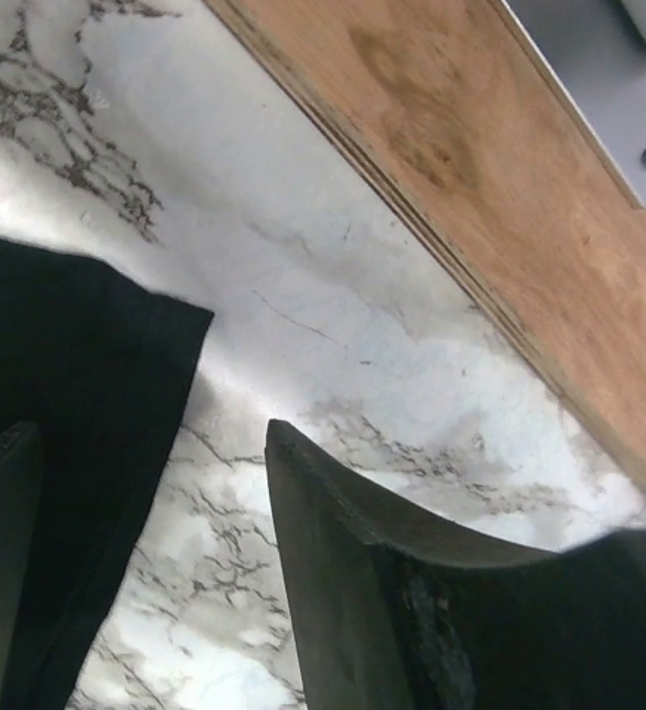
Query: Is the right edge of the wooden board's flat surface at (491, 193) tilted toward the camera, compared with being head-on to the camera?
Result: nope
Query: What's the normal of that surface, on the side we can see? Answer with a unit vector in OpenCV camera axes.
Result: (0.52, 0.19, -0.83)
